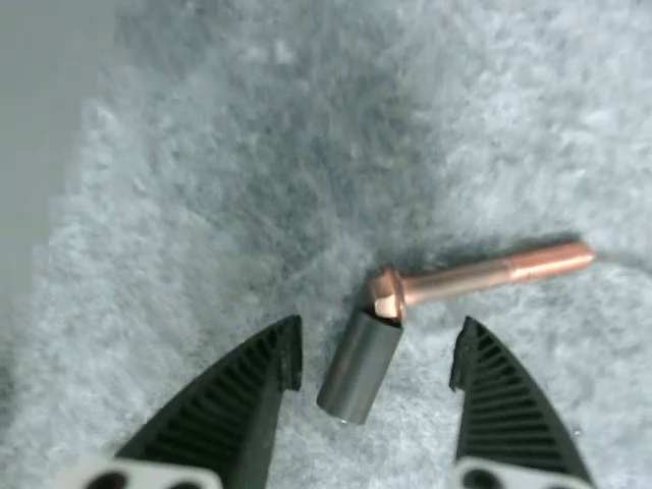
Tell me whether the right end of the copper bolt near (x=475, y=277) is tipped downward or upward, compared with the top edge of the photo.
upward
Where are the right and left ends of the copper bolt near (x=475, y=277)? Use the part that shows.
(x=593, y=251) and (x=371, y=299)
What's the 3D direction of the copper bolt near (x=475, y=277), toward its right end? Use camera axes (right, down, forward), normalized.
x=0.98, y=-0.20, z=0.07
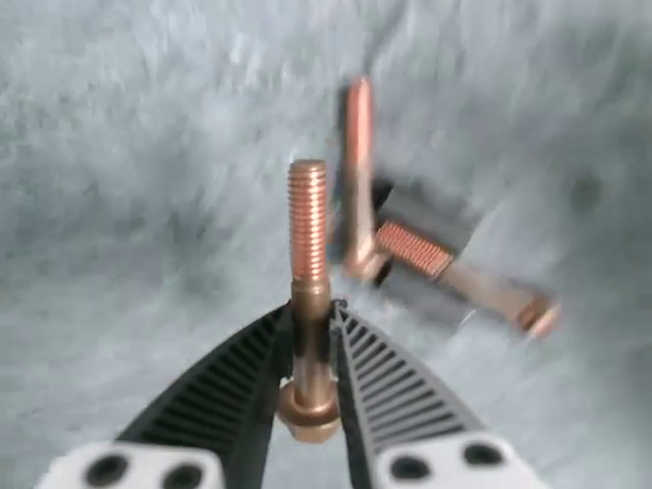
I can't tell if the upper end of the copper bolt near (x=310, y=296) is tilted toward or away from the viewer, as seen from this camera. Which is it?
toward the viewer
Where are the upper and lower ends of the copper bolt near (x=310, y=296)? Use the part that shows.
(x=306, y=160) and (x=313, y=442)
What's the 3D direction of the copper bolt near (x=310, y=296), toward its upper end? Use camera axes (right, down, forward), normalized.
x=-0.01, y=-0.95, z=-0.31
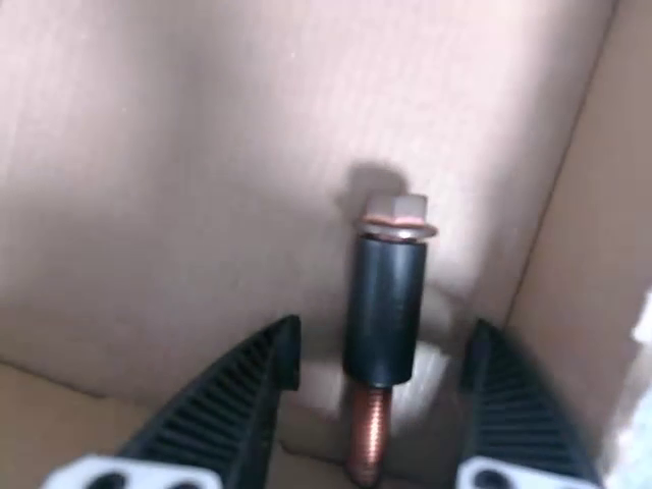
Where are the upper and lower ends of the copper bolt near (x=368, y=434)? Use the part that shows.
(x=376, y=385) and (x=360, y=486)
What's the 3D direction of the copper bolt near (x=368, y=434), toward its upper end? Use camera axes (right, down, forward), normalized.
x=0.15, y=-0.99, z=-0.04
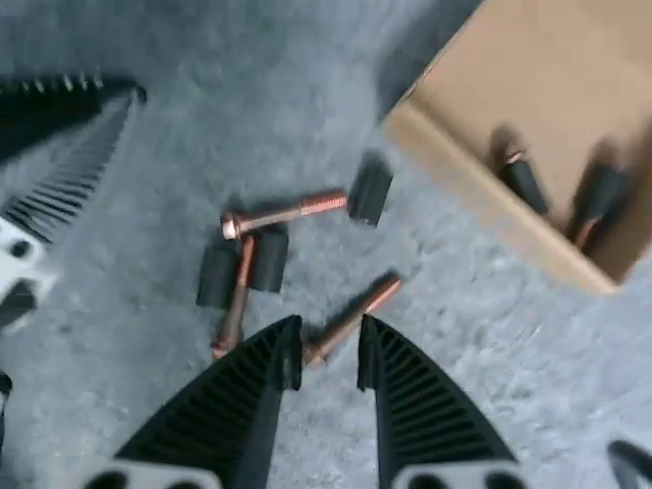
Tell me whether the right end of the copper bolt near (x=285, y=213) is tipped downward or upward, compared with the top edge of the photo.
upward
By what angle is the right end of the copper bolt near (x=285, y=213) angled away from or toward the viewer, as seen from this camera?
6 degrees away from the viewer
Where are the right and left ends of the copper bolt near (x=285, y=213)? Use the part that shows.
(x=347, y=196) and (x=221, y=230)
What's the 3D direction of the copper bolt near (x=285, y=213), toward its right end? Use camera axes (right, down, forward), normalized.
x=0.95, y=-0.27, z=0.17
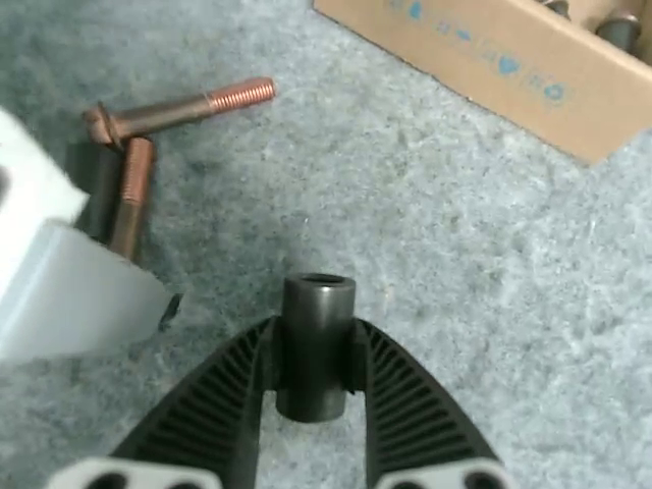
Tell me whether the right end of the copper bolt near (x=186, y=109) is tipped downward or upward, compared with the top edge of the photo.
upward
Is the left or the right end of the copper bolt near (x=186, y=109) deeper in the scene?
the right end
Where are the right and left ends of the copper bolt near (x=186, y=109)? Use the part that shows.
(x=274, y=87) and (x=89, y=134)
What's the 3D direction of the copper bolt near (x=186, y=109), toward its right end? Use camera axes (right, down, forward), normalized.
x=0.85, y=-0.37, z=0.38
